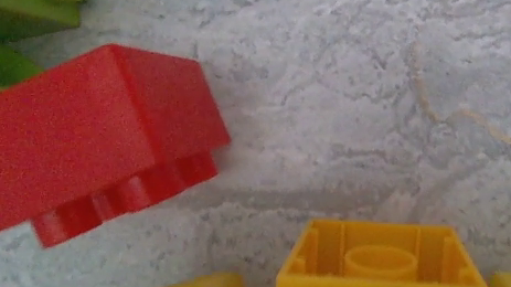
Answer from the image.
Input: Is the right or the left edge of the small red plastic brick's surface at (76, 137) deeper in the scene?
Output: Left
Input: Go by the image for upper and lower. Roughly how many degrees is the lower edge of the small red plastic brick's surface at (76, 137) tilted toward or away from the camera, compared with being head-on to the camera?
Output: Away by 6 degrees
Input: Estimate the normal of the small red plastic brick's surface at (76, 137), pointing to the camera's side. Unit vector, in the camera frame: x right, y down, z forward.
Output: (-0.26, 0.10, -0.96)
